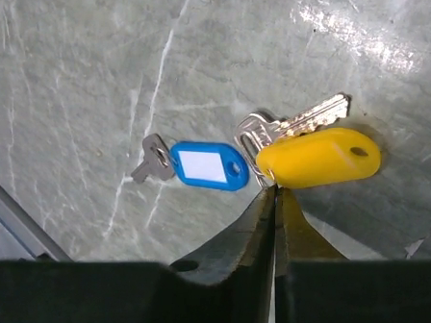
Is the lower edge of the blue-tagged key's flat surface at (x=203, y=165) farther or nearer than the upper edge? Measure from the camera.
farther
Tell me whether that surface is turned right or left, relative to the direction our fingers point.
left
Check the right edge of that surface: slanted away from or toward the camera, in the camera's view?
toward
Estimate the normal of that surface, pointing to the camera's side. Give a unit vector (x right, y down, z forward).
x=-0.69, y=0.41, z=-0.60
